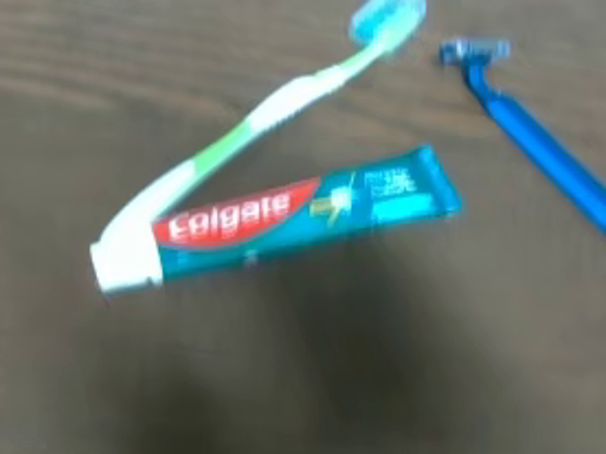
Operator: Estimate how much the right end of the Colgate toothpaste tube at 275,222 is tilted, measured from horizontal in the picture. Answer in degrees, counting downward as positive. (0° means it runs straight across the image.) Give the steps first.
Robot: Ends: right 453,174; left 96,270
Result: -15
